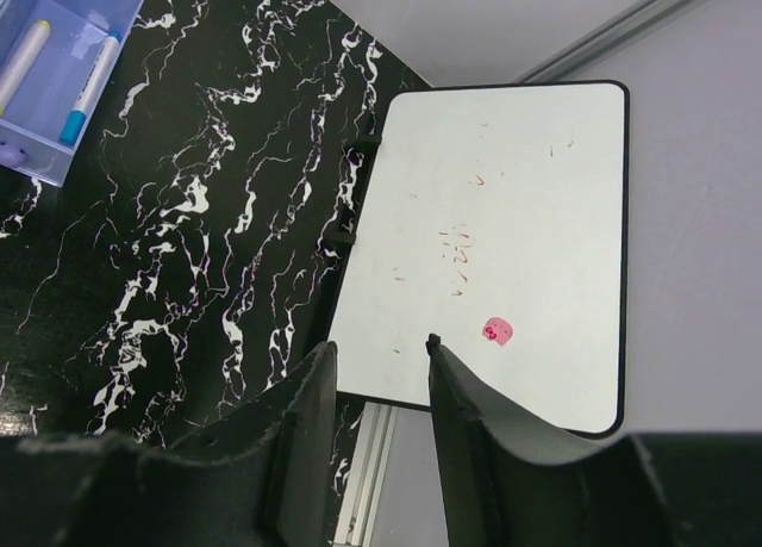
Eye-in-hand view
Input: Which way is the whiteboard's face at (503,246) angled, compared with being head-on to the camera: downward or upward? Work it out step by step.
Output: Normal (right, down, forward): x=-0.28, y=-0.44, z=-0.86
Result: up
